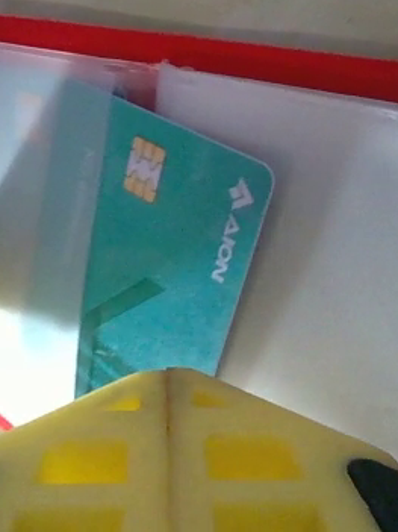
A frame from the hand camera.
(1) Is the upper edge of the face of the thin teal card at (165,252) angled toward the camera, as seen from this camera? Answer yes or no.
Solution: yes
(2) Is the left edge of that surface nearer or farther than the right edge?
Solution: farther
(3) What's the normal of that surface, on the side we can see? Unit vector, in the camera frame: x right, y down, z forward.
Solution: [-0.50, 0.26, -0.82]
